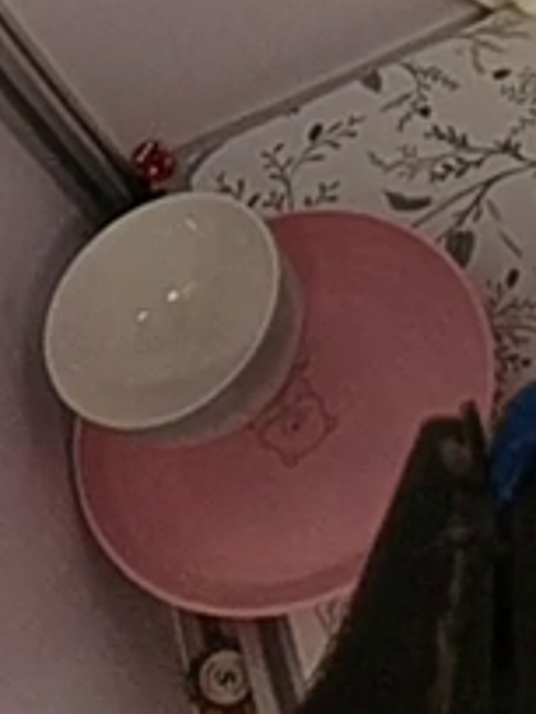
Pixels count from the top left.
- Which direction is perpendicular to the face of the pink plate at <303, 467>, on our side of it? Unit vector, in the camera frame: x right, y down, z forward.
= [-0.42, -0.45, -0.79]
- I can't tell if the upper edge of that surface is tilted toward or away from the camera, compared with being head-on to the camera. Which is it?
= away from the camera
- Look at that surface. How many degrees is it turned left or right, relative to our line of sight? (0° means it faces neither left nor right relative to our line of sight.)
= left by 26 deg
